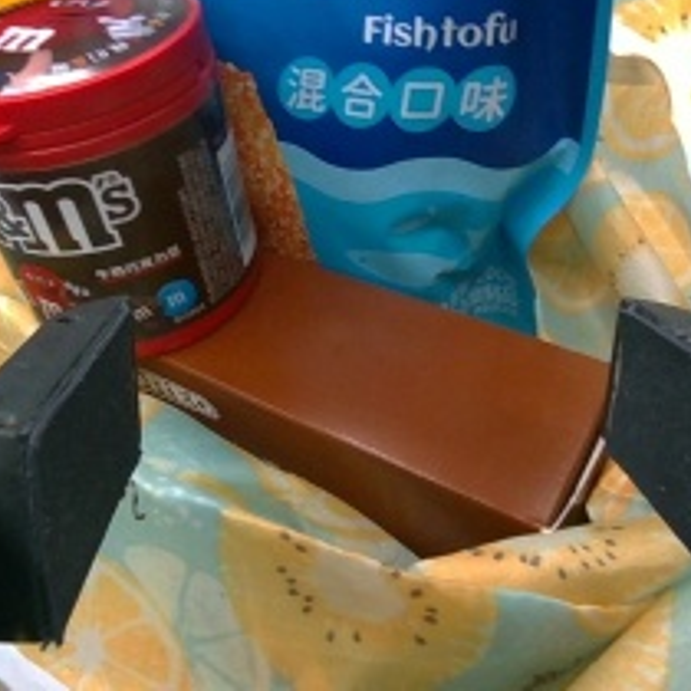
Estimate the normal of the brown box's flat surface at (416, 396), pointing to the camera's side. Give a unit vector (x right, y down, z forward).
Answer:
[-0.08, -0.67, -0.73]
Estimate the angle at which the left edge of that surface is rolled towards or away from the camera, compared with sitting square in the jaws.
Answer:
away from the camera by 7°
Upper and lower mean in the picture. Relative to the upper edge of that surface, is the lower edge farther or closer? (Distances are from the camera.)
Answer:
closer
